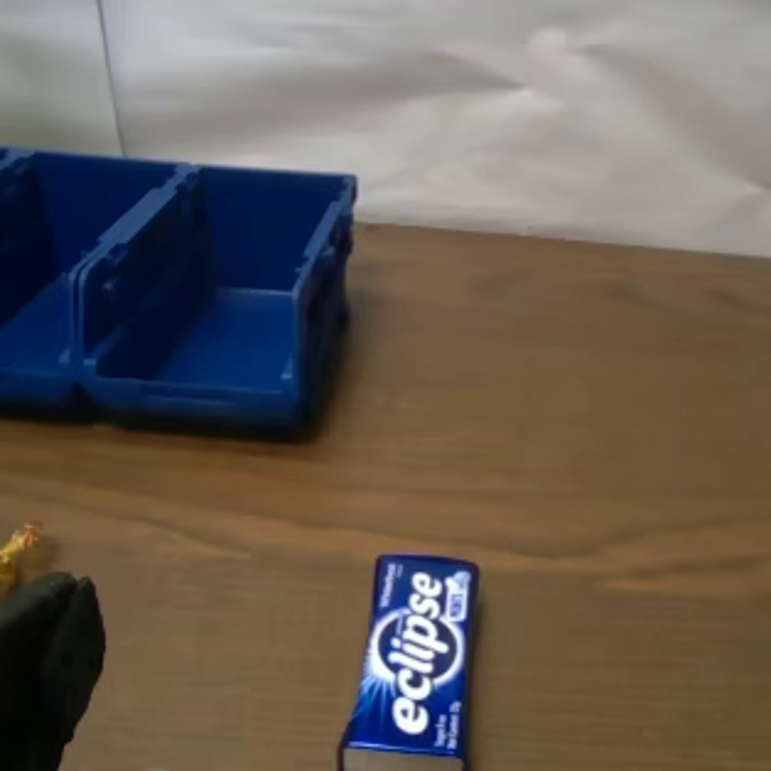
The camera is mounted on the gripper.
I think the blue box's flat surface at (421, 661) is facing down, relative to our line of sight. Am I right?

No.

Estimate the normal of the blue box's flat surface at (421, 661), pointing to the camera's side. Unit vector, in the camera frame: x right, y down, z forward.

[0.09, -0.80, -0.60]

